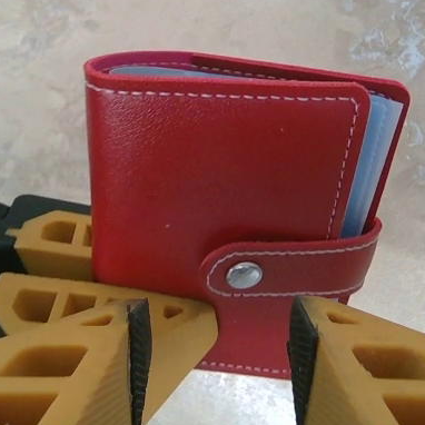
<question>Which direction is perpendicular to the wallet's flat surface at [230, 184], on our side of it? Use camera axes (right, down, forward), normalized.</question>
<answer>[-0.07, 0.60, -0.79]</answer>
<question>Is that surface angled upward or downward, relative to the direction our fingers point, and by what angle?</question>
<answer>down by 4°</answer>
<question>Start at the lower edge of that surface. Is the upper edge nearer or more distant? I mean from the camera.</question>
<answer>nearer</answer>
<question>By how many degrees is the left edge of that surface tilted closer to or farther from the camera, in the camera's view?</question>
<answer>farther by 2°</answer>
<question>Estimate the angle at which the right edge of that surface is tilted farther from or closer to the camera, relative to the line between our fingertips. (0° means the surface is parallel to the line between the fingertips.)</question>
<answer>closer by 3°</answer>
